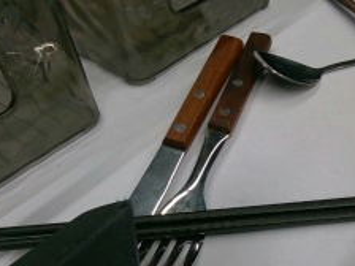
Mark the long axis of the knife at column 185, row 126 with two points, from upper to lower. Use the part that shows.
column 235, row 36 and column 136, row 214
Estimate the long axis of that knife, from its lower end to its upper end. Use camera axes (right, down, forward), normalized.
x=0.41, y=-0.73, z=0.55
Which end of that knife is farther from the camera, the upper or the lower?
the upper end
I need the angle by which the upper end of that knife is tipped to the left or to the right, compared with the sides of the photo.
to the right by 29°
